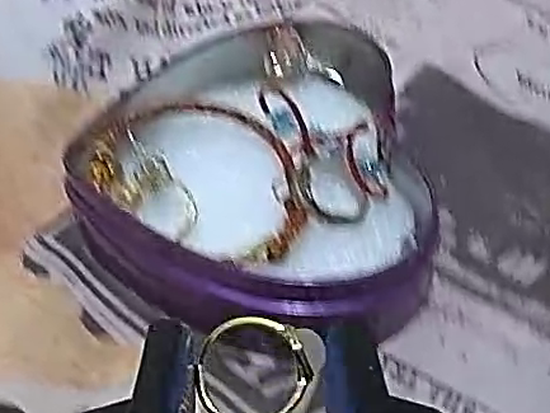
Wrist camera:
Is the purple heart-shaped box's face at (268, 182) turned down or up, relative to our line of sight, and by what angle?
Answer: 41° up
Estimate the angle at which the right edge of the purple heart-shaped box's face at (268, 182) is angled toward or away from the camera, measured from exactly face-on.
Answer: 5° toward
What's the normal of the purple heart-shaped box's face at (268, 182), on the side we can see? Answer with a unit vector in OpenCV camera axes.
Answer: [-0.06, -0.63, -0.77]
